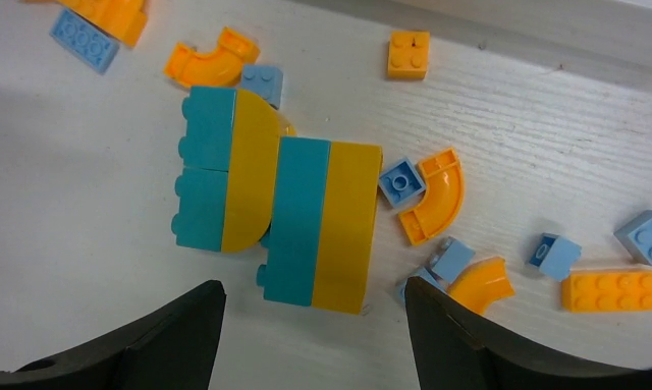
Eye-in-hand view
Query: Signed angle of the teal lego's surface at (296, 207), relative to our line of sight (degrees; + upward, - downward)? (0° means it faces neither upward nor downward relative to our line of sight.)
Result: -2
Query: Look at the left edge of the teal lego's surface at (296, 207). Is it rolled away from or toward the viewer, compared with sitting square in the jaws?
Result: away
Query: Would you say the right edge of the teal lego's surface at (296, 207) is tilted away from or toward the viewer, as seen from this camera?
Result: toward
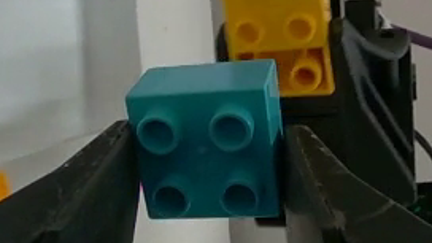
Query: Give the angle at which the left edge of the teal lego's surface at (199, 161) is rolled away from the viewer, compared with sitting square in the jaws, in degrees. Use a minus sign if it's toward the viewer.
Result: 4
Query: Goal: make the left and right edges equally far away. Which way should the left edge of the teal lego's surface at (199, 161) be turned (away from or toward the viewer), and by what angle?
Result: turn it 9 degrees toward the viewer
